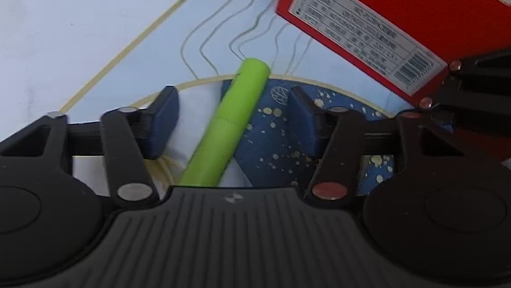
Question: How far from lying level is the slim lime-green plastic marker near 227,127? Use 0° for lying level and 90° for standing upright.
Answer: 0 degrees

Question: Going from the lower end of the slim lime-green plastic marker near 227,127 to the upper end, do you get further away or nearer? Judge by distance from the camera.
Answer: Further away

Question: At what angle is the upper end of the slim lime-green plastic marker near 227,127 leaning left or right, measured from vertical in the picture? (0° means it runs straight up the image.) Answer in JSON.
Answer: {"direction": "right", "degrees": 27}

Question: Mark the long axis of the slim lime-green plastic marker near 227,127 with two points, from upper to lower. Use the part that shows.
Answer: 260,60 and 193,192

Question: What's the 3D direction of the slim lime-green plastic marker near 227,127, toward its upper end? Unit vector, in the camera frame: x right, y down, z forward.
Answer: x=0.37, y=-0.86, z=0.37

